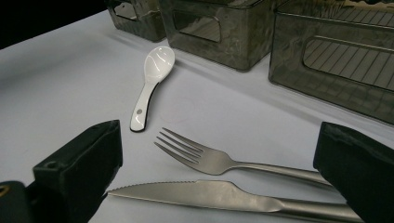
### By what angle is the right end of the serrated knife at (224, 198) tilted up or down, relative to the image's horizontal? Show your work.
Ends: right (361, 214); left (110, 185)
Result: 7 deg down

